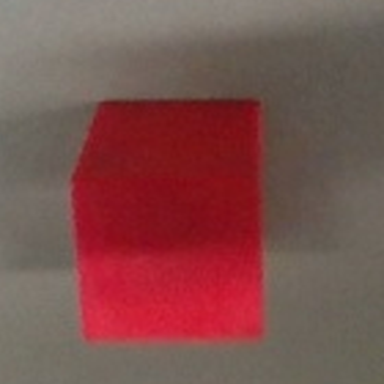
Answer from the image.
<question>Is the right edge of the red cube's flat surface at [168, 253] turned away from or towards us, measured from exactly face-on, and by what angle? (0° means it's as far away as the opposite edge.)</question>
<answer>5° towards us</answer>
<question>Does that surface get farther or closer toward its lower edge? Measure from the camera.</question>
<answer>farther</answer>
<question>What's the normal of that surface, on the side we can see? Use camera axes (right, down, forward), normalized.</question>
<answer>(-0.06, 0.39, -0.92)</answer>
